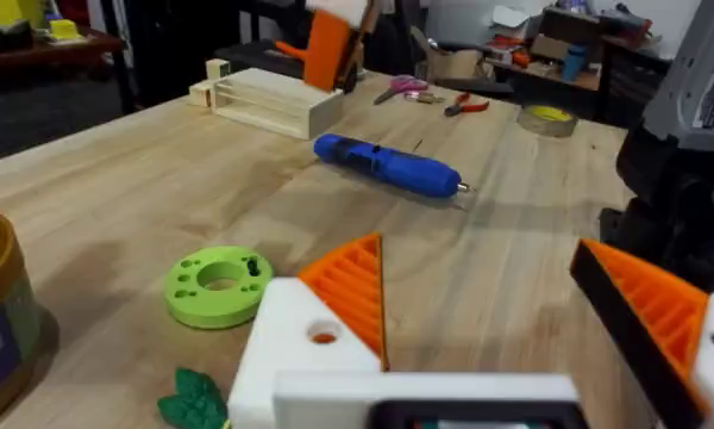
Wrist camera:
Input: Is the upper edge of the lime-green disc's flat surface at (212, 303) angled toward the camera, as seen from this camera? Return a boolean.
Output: False
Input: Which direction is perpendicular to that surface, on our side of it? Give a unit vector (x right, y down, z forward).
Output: (0.08, -0.83, -0.55)
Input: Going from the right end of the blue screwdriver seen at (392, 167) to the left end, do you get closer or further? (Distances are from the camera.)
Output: Further
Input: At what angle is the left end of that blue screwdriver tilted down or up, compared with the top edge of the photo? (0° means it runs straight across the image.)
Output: 18 deg up
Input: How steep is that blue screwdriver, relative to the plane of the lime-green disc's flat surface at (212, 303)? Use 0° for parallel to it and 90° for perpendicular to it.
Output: 1 deg
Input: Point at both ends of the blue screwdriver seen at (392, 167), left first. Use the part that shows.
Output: (315, 142) and (469, 192)
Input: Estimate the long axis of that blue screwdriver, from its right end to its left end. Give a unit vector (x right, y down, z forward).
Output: (-0.86, -0.32, 0.40)
